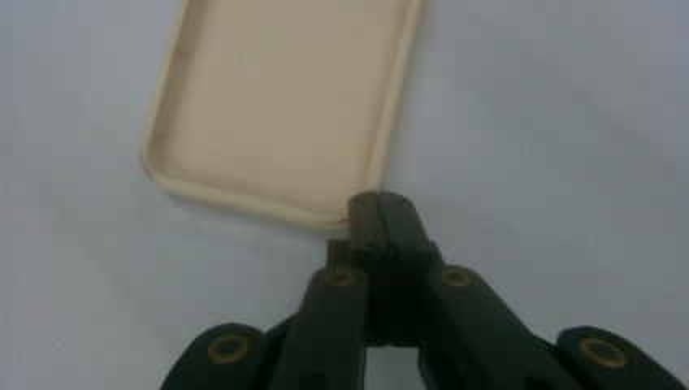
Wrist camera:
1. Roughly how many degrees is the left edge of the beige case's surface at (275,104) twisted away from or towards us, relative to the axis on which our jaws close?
Away from us by 6 degrees
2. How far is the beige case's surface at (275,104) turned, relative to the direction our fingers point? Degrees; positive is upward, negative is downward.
23
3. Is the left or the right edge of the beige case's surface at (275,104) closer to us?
The right edge
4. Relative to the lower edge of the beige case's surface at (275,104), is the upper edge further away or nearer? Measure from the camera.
Further away
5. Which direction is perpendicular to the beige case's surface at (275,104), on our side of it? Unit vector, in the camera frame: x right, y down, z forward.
x=-0.10, y=-0.08, z=-0.99
